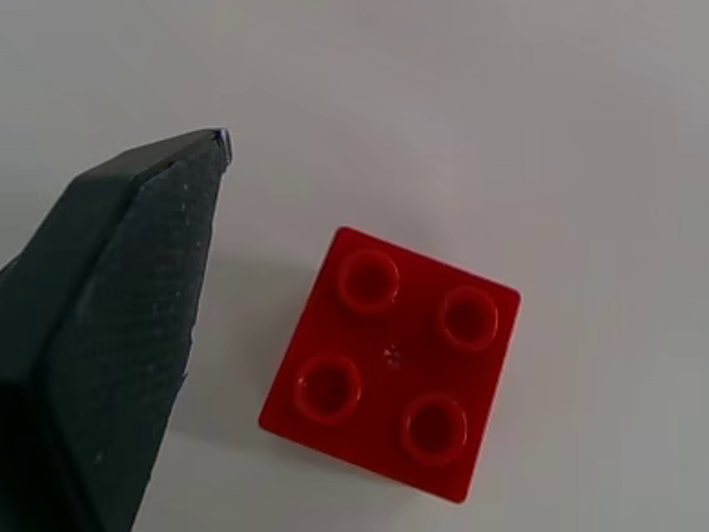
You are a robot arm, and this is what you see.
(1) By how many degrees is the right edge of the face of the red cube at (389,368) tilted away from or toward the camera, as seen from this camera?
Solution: 4 deg away from the camera.
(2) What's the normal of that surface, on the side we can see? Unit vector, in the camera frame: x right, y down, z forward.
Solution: (0.03, -0.18, -0.98)
